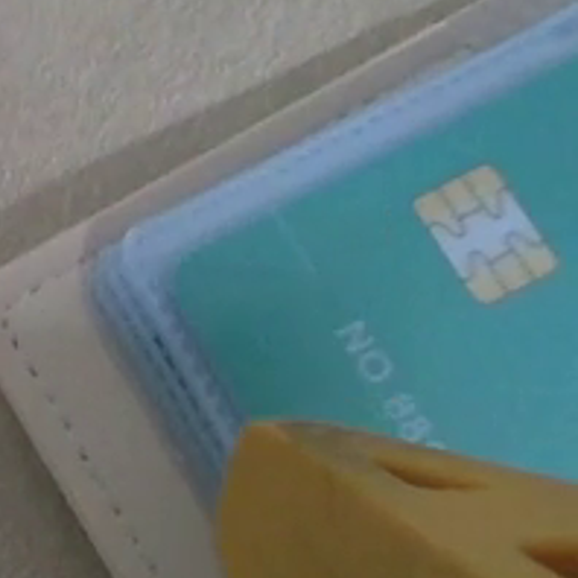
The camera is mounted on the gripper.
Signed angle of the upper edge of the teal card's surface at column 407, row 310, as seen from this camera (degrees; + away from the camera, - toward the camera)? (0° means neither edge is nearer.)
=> 2
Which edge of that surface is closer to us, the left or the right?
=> left
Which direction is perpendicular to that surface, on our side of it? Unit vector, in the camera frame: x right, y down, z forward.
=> (0.31, -0.04, -0.95)
